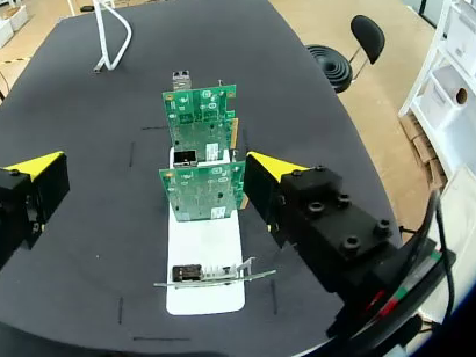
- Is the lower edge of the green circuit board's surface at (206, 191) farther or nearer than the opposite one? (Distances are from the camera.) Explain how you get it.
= Normal (right, down, forward): (0.18, 0.88, -0.44)
Result: farther
